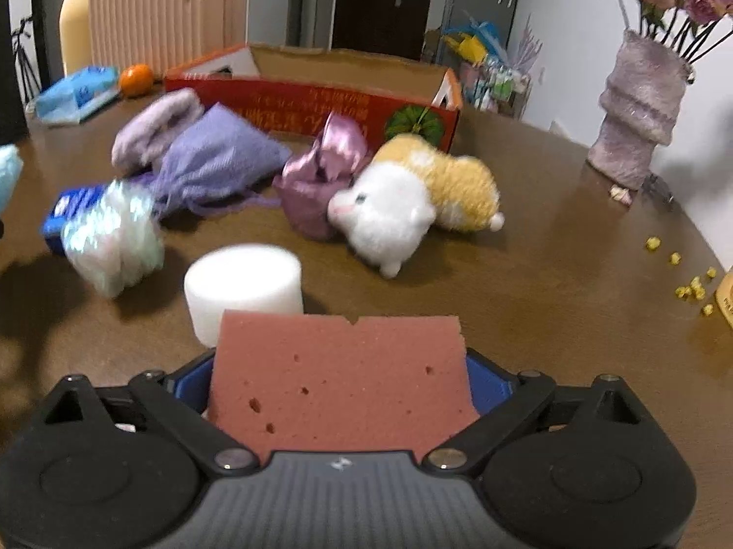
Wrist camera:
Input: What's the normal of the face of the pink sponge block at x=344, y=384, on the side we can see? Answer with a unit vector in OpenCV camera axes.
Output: (0.15, -0.65, -0.75)
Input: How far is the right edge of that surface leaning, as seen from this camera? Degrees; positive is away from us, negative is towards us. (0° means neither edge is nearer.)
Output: 7
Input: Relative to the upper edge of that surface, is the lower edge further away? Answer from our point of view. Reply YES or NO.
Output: NO
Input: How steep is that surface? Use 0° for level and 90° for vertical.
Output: 4 degrees.
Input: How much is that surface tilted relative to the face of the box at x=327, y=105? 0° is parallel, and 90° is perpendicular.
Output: 87 degrees.
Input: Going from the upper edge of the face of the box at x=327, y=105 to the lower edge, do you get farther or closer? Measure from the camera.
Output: Farther.
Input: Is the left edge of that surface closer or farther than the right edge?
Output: Farther.
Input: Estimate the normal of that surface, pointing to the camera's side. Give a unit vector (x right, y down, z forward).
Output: (-0.17, 0.70, -0.70)
